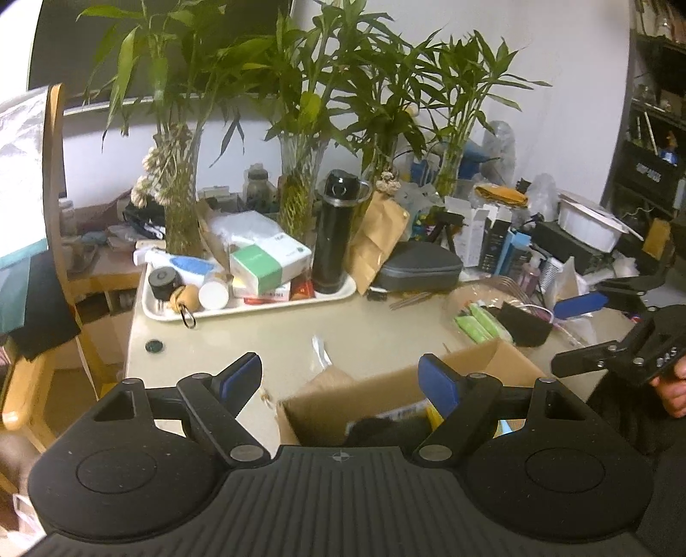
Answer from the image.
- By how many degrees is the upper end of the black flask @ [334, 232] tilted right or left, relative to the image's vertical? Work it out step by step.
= Ends: upper [346, 171]; lower [322, 293]
Result: 11° right
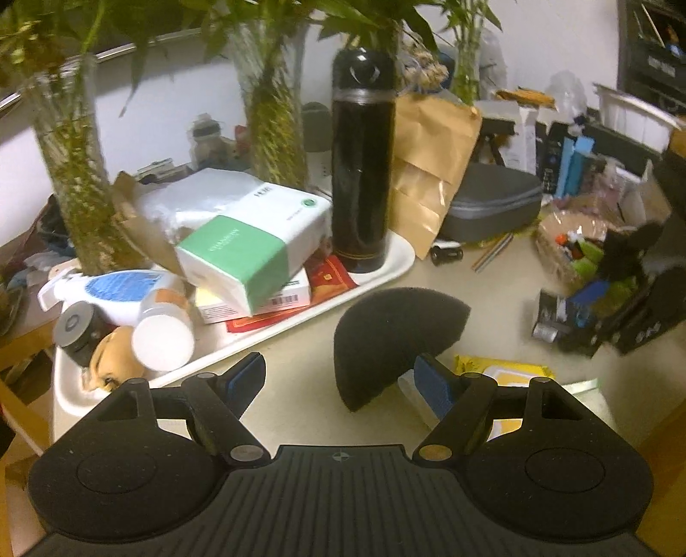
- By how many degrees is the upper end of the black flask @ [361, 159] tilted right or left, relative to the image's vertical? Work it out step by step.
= Ends: upper [364, 48]; lower [356, 273]
Result: 2° right
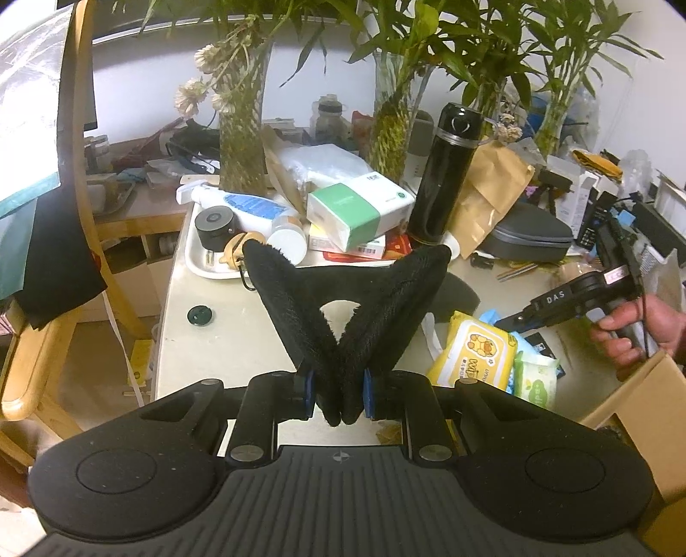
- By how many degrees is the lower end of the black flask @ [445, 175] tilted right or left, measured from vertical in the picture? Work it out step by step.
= Ends: lower [420, 242]; upper [467, 107]
Result: 19° left
